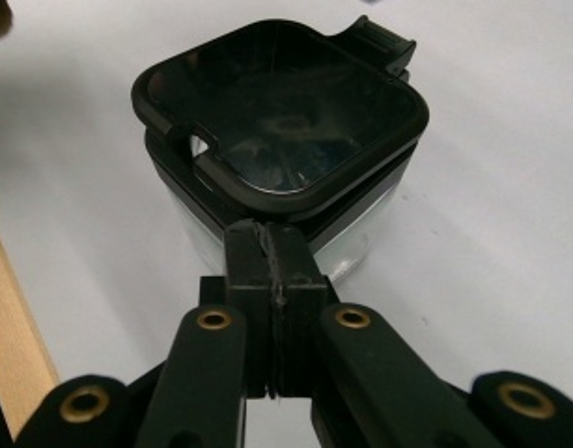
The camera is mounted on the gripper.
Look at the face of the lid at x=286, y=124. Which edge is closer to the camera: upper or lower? the lower edge
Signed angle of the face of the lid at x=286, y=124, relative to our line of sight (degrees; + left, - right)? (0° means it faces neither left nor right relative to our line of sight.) -2
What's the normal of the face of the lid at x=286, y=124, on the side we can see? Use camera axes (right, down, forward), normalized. (0.03, -0.49, -0.87)
